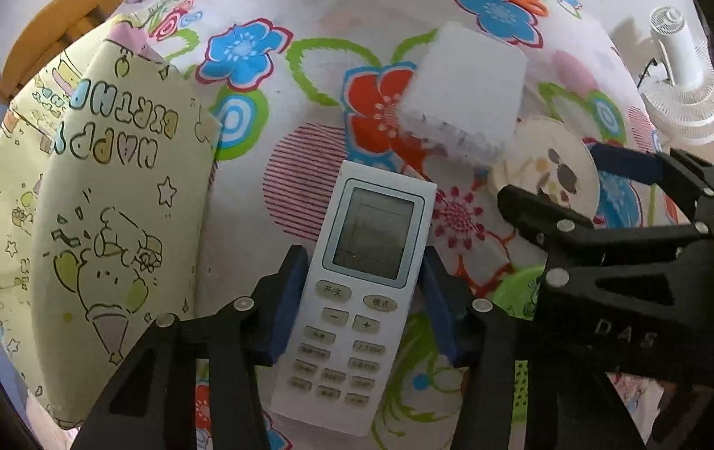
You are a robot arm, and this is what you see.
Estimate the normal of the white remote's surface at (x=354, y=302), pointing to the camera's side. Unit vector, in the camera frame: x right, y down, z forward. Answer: (-0.01, -0.19, -0.98)
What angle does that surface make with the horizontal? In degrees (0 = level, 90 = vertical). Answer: 2°
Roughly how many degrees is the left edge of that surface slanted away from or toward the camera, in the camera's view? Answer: 1° away
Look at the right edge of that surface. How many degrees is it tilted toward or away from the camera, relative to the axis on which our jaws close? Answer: 1° toward
